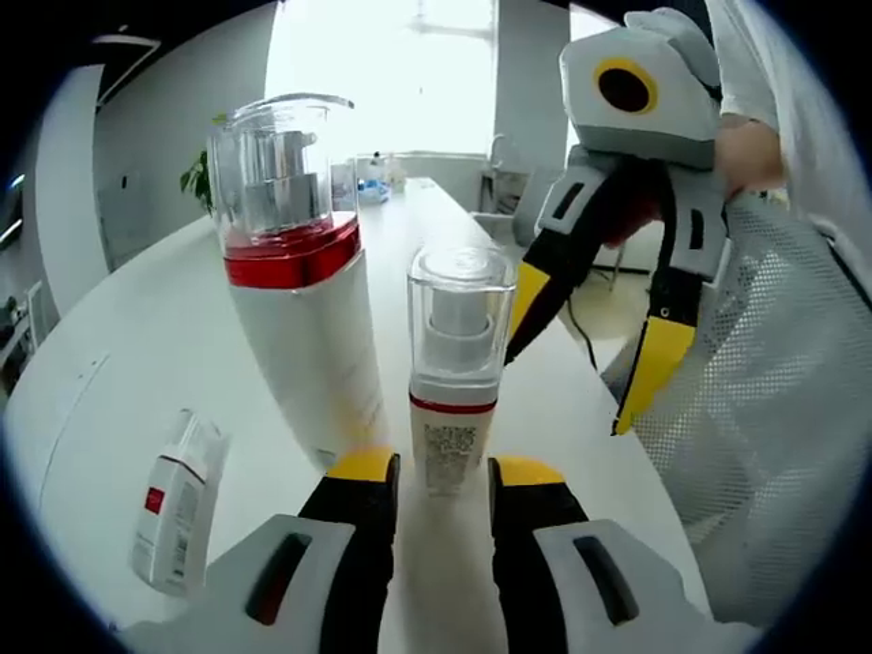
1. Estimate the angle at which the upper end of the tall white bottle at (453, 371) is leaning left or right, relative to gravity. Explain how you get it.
Ends: upper (462, 246); lower (442, 494)
Axis, lower to upper (right, down, forward): [0.02, -0.85, -0.53]
Up: [0.03, -0.83, -0.56]
Result: Left by 1 deg.
